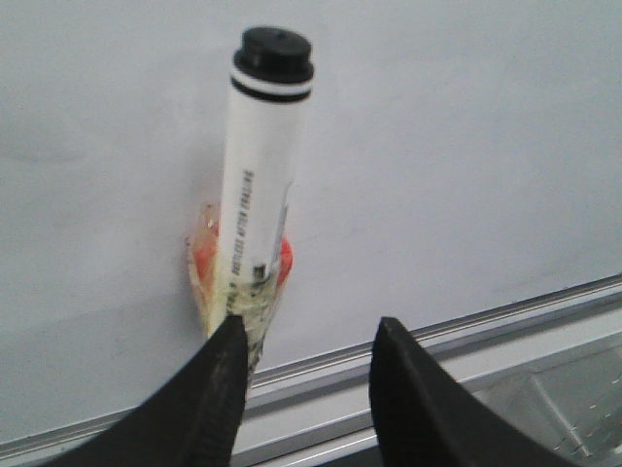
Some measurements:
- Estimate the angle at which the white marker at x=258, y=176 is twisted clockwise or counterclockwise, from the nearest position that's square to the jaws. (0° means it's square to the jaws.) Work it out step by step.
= Ends: lower x=239, y=318; upper x=278, y=28
Axis, upper to lower (right, down, forward): x=-0.18, y=0.77, z=0.61
Fingers: x=-0.01, y=-0.39, z=0.92
Result: 8 degrees CW.
